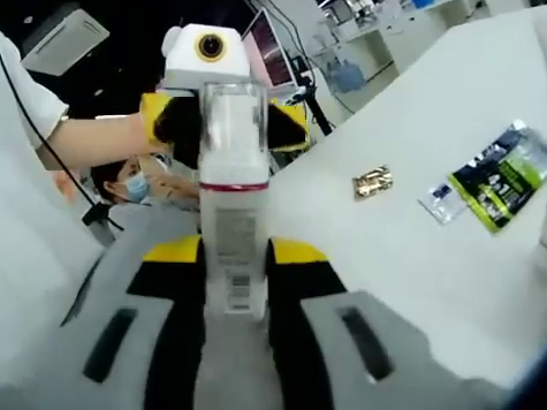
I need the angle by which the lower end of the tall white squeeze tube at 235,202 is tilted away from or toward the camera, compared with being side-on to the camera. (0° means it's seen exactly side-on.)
15° away from the camera

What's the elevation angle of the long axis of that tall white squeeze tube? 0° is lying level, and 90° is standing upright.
56°

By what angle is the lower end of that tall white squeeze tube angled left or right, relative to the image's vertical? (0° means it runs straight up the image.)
1° right

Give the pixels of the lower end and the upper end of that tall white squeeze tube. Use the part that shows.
238,320 and 232,83

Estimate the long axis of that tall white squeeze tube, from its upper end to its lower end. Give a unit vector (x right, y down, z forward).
[0.01, 0.98, 0.22]

